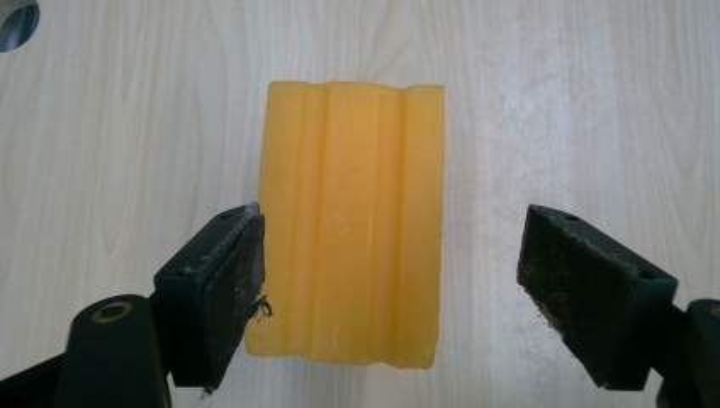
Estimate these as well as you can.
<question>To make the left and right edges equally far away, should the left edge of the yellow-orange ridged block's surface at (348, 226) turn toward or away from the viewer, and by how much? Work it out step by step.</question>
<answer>Normal (right, down, forward): x=-0.04, y=-0.13, z=-0.99
Result: Turn it 4° toward the viewer.</answer>
